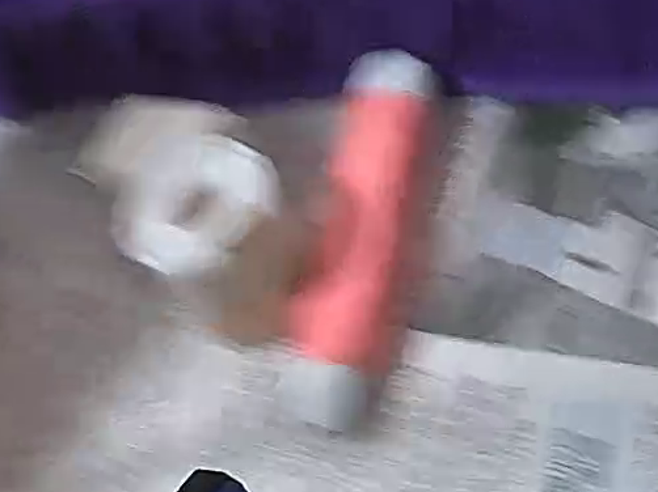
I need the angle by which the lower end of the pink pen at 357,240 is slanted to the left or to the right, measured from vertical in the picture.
left by 11 degrees
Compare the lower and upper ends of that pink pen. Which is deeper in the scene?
upper
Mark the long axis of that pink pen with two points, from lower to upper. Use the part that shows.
324,429 and 399,51
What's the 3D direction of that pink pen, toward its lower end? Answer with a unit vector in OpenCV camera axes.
x=-0.18, y=0.84, z=-0.51
